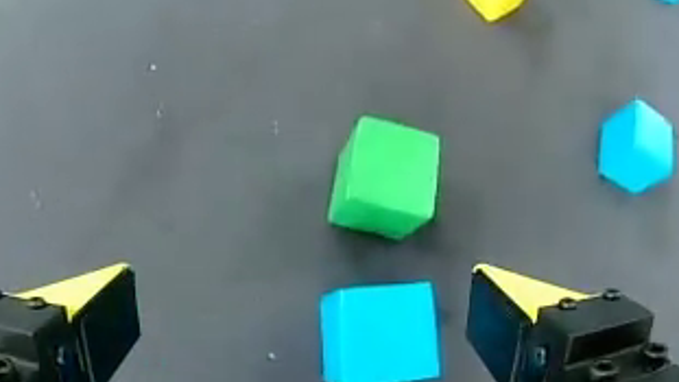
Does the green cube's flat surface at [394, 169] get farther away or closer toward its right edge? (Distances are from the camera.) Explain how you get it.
Normal (right, down, forward): (0.21, -0.34, -0.92)
Result: Farther away.
